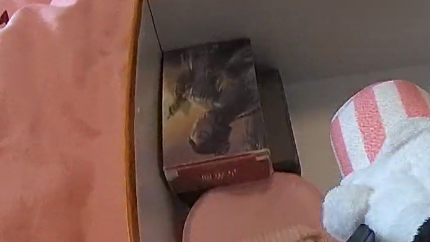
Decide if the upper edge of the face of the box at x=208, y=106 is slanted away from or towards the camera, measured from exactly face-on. Away
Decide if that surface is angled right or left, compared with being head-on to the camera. Left
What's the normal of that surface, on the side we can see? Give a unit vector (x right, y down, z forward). (-0.13, -0.61, -0.78)
